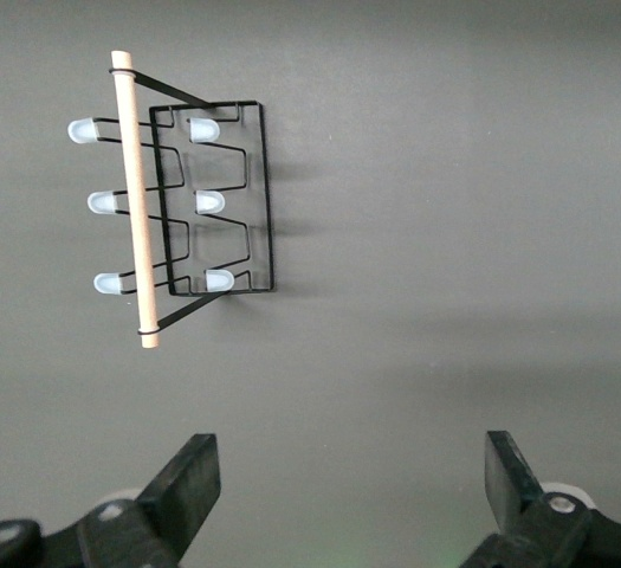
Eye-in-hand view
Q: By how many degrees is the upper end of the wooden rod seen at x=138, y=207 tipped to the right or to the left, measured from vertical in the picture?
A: 5 deg left
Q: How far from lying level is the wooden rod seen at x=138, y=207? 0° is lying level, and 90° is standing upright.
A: 2 deg
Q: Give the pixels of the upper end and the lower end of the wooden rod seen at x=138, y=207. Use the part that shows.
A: x=123, y=51 and x=151, y=348
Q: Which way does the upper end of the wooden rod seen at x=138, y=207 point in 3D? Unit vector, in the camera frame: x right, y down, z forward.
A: [-0.04, -0.99, -0.15]
